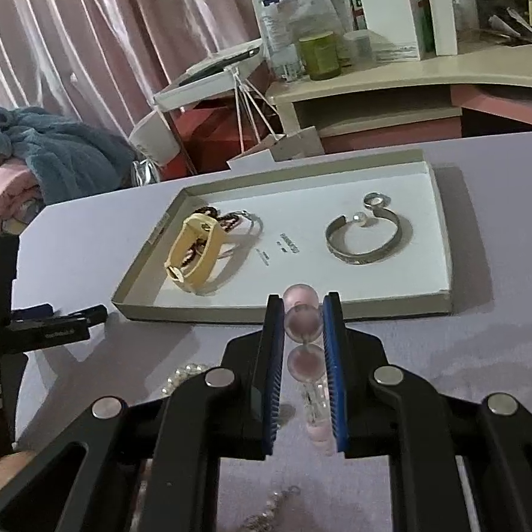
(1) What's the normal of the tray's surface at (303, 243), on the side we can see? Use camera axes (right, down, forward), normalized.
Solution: [-0.34, -0.67, -0.66]
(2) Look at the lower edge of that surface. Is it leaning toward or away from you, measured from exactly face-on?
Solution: toward me
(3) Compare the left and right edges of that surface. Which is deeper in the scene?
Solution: the left edge
